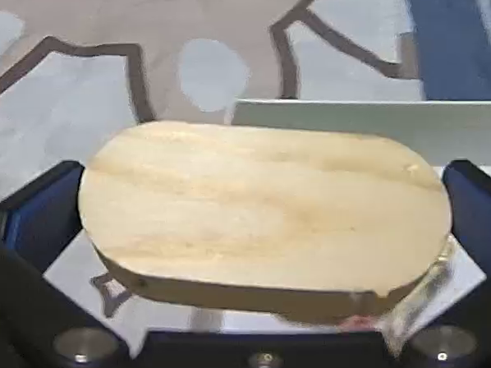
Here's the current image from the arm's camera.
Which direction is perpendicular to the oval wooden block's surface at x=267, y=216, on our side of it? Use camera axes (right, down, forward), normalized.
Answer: [0.00, -0.54, -0.84]
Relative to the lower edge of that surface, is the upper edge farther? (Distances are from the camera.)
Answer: yep
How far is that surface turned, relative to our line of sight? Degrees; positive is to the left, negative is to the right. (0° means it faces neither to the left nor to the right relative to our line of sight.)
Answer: -2
